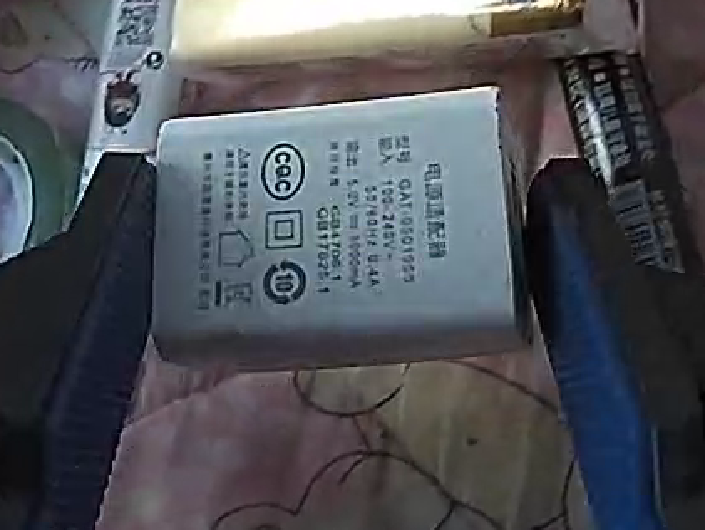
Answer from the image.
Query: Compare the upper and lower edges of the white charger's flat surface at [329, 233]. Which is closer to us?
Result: The lower edge.
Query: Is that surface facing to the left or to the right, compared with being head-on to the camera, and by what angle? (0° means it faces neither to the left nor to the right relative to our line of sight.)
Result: 16° to the left.
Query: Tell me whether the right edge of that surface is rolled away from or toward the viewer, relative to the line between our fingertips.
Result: Toward the viewer.
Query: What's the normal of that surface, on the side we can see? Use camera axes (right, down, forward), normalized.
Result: x=-0.25, y=-0.16, z=-0.96
